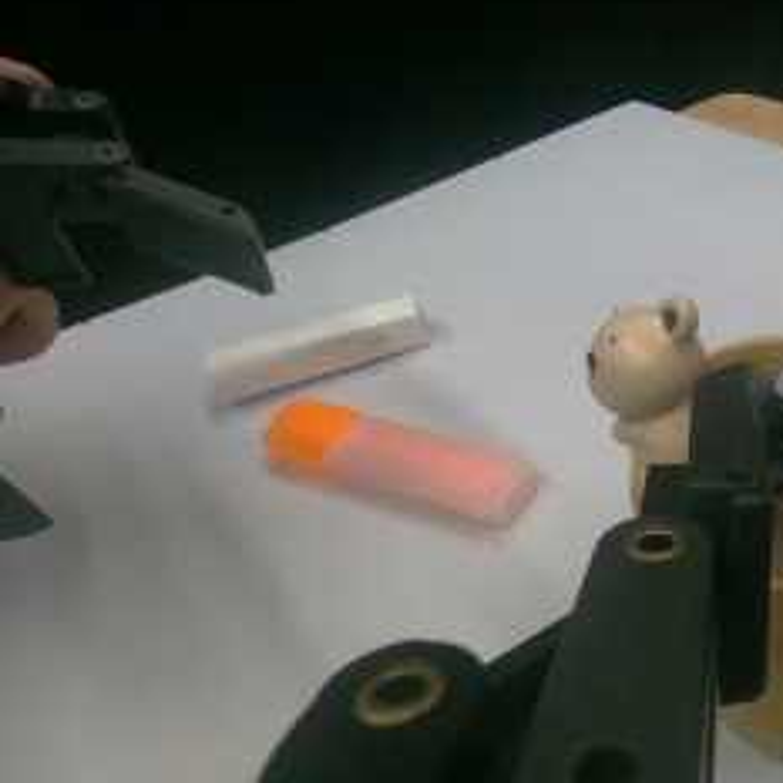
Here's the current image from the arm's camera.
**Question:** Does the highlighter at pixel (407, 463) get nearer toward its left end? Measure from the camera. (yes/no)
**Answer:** no

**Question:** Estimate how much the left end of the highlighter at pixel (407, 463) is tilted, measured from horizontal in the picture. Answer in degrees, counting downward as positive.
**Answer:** -15

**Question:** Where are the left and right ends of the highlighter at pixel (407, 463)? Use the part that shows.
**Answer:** (266, 425) and (533, 497)

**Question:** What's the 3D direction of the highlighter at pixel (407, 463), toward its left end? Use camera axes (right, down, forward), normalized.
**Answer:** (-0.70, -0.17, 0.69)

